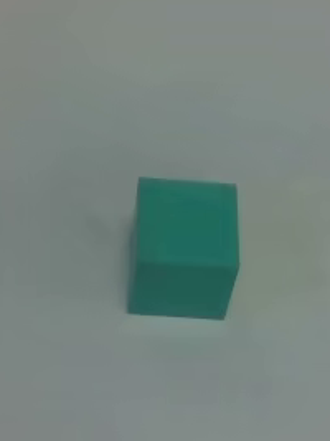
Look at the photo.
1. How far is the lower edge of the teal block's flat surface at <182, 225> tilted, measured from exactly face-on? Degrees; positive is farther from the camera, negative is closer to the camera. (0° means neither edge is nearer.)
-35
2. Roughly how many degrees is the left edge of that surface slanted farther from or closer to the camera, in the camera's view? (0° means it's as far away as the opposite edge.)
8 degrees closer
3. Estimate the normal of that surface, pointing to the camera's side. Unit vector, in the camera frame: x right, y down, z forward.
[0.10, -0.58, -0.81]
